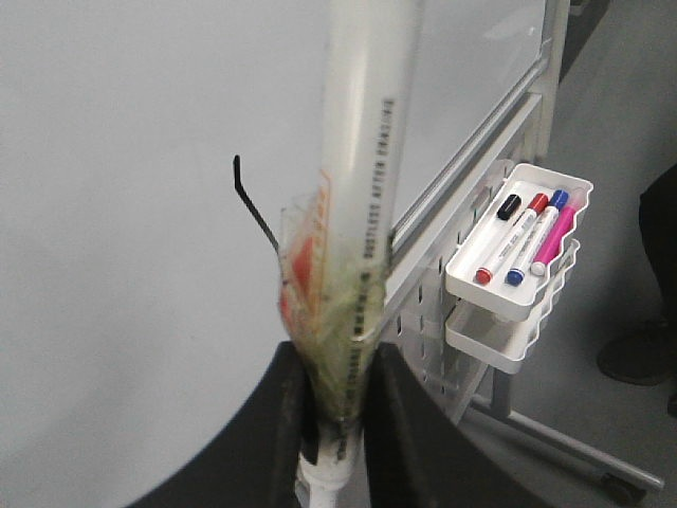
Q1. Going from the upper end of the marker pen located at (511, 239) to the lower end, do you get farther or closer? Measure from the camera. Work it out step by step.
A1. Ends: lower (478, 282); upper (545, 194)
Axis, upper to lower (right, down, forward): x=-0.62, y=0.62, z=-0.48
Result: Closer.

